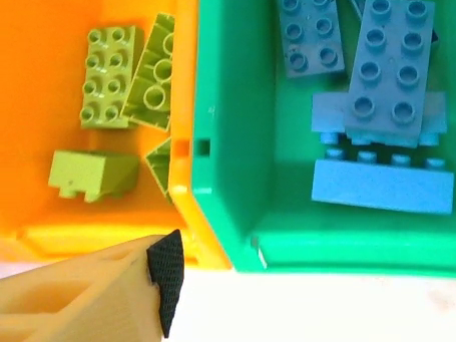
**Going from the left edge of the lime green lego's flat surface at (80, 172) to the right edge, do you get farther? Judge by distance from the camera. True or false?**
False.

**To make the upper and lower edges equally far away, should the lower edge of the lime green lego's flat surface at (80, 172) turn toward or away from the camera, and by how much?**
0 degrees.

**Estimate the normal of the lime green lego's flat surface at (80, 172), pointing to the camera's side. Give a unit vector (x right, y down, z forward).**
[-0.35, 0.01, -0.94]

